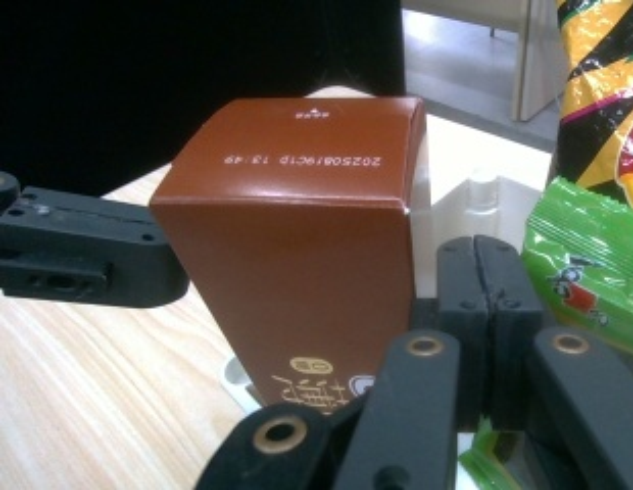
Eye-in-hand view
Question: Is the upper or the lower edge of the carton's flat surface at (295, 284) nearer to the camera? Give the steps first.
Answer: Normal (right, down, forward): (-0.26, 0.67, -0.70)
Result: upper

